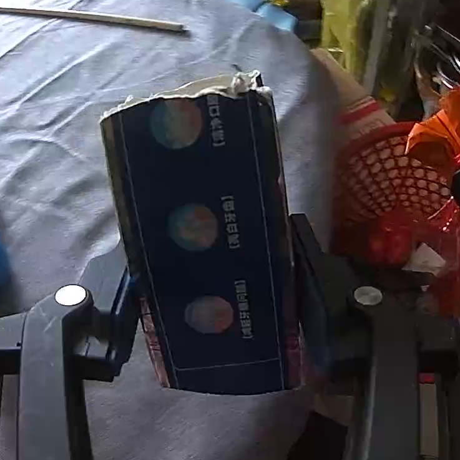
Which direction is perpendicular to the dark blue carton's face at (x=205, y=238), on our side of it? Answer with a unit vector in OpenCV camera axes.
x=0.01, y=0.32, z=-0.95

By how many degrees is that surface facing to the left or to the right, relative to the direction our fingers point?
to the left by 3 degrees

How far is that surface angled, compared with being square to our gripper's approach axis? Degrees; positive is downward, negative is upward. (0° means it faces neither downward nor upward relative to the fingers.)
-12

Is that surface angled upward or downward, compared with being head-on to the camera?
downward

